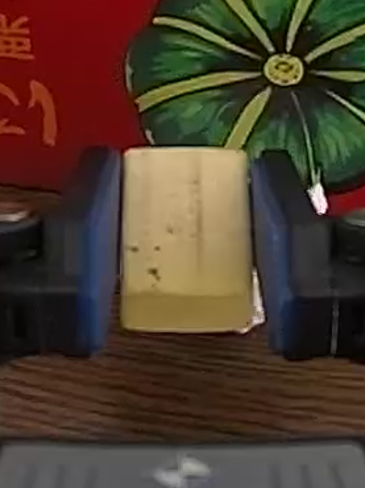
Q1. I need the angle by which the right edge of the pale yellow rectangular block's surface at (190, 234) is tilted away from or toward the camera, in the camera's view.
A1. Away from the camera by 1 degree

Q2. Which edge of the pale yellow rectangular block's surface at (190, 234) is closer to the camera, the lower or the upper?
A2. The lower edge

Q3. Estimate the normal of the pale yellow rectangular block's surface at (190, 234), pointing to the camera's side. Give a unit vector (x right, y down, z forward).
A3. [0.01, -0.31, -0.95]

